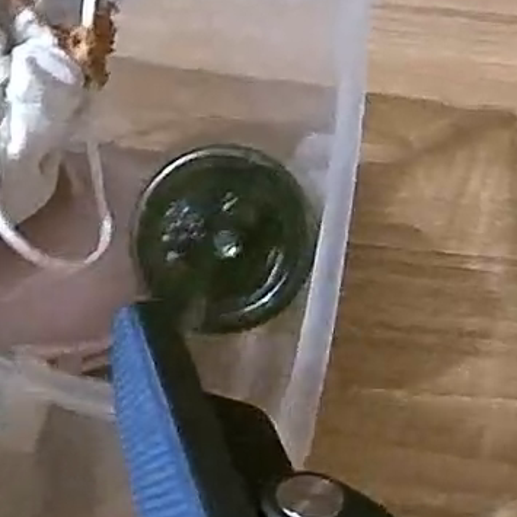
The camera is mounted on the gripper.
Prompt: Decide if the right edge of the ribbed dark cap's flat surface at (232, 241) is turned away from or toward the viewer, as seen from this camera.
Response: toward the viewer

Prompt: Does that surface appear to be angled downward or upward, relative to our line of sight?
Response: downward

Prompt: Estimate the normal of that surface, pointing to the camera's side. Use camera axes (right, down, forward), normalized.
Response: (-0.12, 0.17, -0.98)

